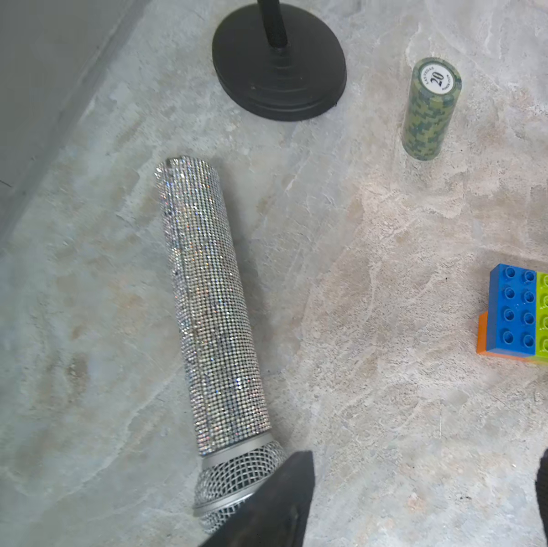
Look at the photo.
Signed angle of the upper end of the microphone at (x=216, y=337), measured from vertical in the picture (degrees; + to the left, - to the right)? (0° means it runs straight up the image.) 10
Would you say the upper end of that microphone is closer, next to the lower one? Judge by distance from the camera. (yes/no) No
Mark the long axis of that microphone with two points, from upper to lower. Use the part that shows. (x=185, y=156) and (x=248, y=523)
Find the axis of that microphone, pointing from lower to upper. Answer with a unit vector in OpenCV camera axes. [-0.19, -0.89, 0.41]
